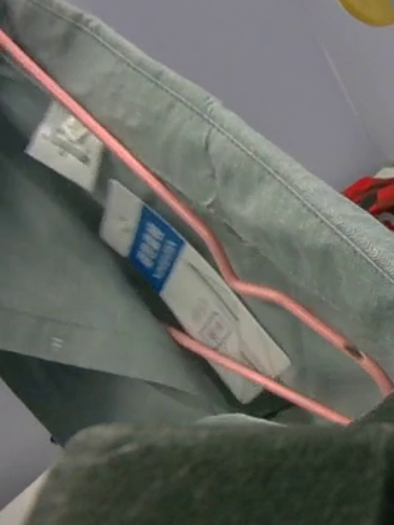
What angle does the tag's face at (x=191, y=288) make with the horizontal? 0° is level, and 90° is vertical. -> 71°
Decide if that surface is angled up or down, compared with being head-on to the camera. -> down
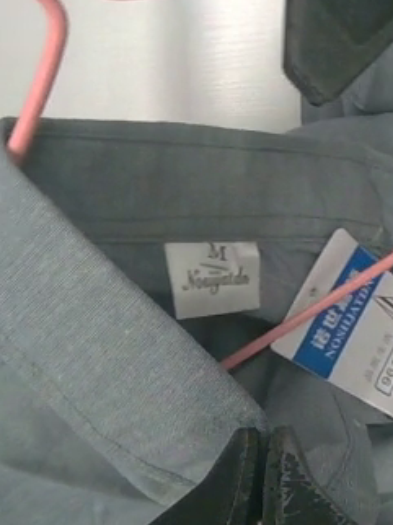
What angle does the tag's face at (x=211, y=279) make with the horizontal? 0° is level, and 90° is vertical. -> 55°
